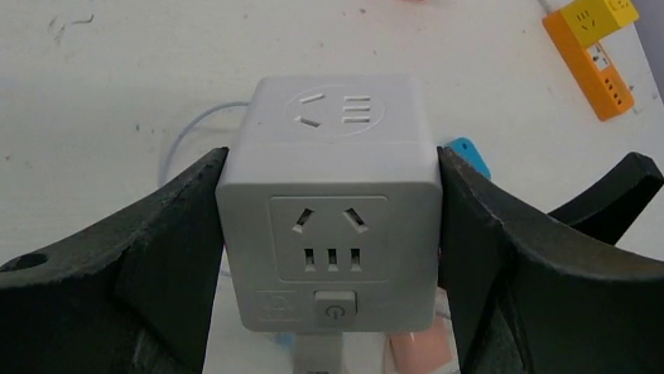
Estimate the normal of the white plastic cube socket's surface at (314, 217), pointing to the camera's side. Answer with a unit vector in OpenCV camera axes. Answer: x=-0.04, y=0.57, z=-0.82
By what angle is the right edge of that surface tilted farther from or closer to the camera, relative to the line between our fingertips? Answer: 0°
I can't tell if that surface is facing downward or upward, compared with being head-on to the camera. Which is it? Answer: downward
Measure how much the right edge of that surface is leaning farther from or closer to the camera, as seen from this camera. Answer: 5° closer to the camera
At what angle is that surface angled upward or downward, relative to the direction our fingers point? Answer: 27° upward
